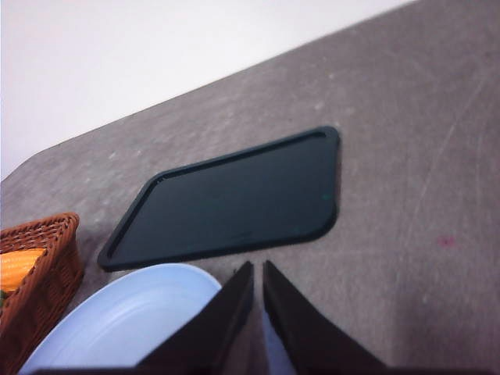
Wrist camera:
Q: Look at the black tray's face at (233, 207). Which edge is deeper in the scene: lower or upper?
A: Upper
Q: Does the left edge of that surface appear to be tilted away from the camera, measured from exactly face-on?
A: Yes
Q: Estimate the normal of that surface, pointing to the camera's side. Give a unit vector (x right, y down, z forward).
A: [-0.43, -0.73, -0.52]
